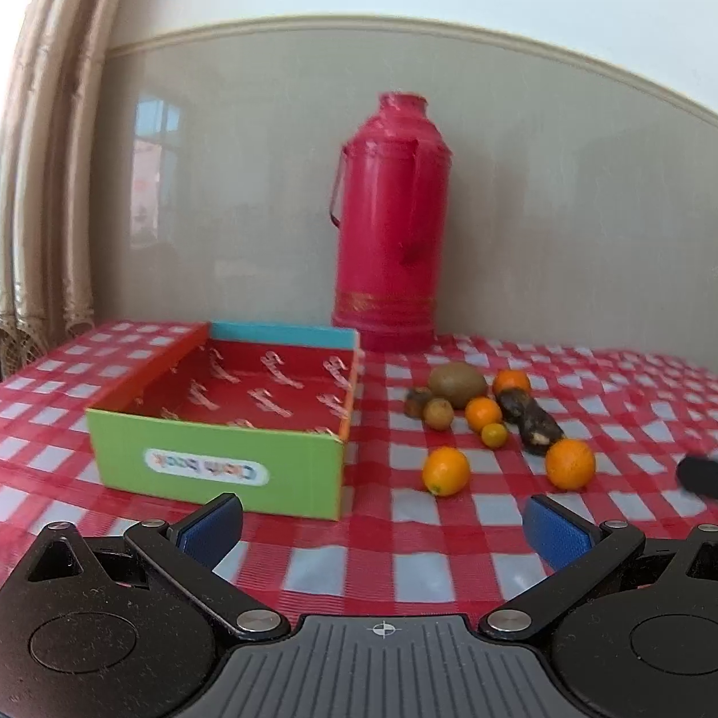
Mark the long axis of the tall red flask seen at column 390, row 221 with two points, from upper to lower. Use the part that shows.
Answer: column 398, row 92 and column 383, row 351
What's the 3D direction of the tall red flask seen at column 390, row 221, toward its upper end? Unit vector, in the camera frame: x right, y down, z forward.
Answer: x=0.03, y=-0.95, z=-0.31
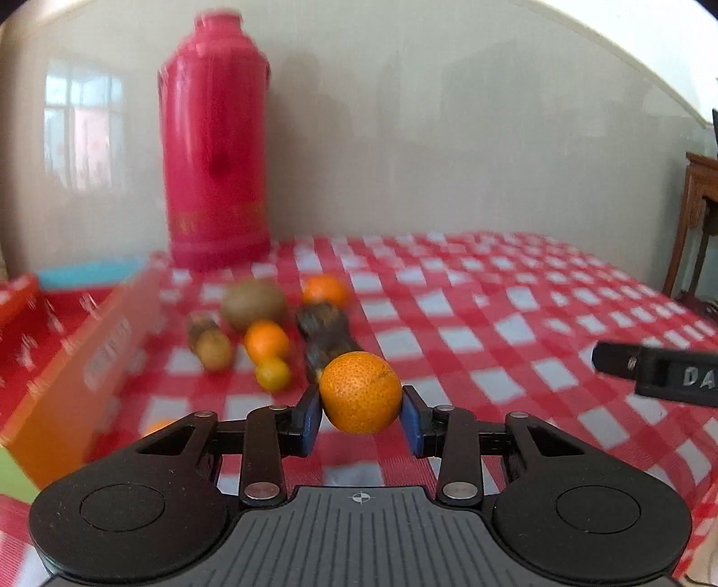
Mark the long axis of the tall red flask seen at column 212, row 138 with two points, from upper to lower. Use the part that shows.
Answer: column 216, row 11 and column 223, row 267
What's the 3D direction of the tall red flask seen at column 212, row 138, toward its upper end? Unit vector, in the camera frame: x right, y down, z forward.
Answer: x=0.04, y=-0.89, z=-0.46
